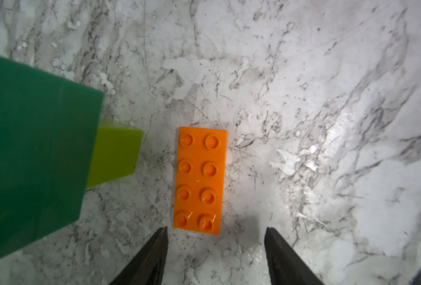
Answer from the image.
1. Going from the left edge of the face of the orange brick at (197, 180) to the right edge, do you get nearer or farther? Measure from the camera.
nearer
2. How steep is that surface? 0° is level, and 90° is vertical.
0°
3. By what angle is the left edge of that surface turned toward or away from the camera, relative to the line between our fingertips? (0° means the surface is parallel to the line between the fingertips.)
away from the camera by 6°
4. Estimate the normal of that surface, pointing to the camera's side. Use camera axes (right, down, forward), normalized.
[-0.13, 0.03, -0.99]
